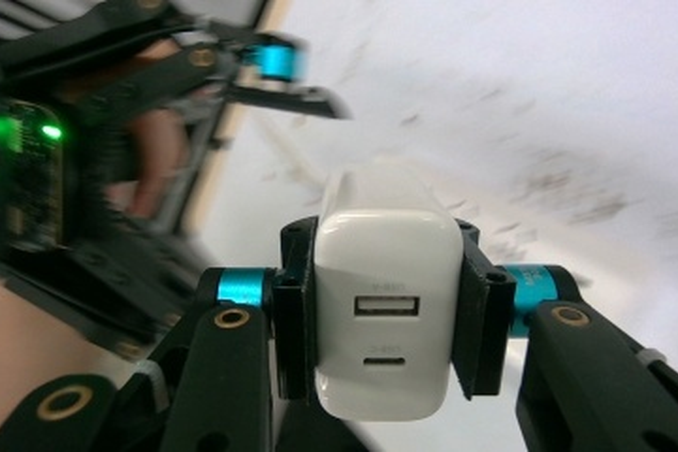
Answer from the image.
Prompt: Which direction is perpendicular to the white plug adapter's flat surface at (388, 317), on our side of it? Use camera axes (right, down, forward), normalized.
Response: [0.00, 0.30, -0.95]

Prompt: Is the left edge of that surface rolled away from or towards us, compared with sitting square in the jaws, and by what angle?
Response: Away from us by 1°.

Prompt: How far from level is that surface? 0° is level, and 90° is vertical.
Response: 52°.

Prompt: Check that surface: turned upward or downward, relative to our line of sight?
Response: Downward.

